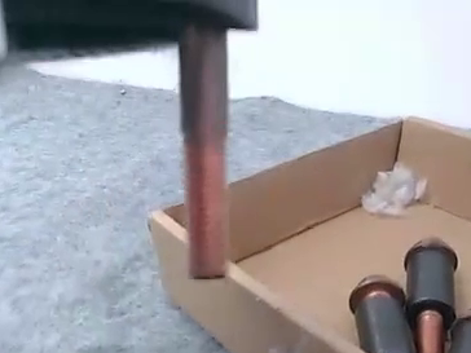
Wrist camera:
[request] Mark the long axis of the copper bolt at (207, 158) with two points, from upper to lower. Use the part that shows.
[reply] (205, 26) and (208, 277)
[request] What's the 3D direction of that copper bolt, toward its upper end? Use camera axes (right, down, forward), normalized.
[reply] (-0.01, -1.00, 0.00)
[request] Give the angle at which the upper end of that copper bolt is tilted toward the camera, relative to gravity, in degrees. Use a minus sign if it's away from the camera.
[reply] -23
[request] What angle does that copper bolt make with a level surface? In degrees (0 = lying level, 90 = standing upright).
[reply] 67°
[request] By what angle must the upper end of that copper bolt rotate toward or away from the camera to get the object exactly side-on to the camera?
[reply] Turn it 2° toward the camera
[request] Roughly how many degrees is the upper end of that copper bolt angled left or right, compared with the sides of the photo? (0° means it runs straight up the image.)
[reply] 1° left
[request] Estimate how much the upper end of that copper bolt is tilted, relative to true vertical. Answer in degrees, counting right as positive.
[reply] 5
